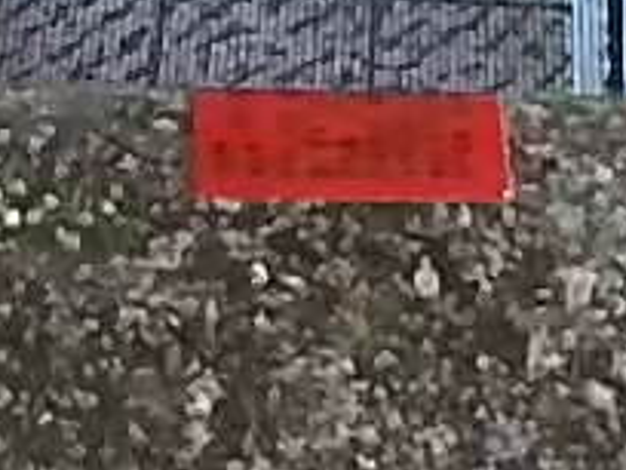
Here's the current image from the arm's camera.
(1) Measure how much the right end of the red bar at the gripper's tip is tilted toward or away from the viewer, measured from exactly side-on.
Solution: Away by 4 deg
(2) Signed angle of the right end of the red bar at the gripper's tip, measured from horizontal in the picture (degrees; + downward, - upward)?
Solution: 1
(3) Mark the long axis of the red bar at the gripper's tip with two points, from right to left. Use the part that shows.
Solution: <511, 148> and <187, 142>
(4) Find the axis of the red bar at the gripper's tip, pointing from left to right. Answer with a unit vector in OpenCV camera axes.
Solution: [1.00, 0.02, 0.06]
